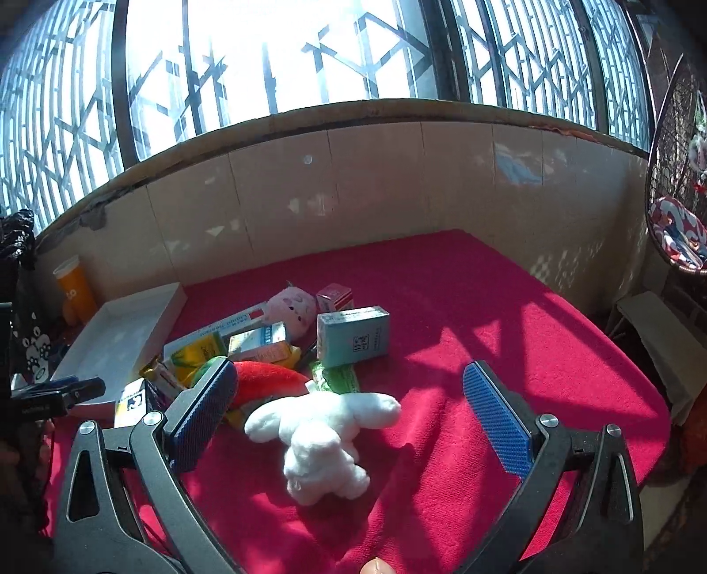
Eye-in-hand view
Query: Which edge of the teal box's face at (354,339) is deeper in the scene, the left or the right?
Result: right
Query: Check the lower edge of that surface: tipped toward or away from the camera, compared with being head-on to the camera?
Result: away
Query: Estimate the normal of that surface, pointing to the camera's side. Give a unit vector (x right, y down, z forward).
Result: [0.43, 0.27, -0.86]
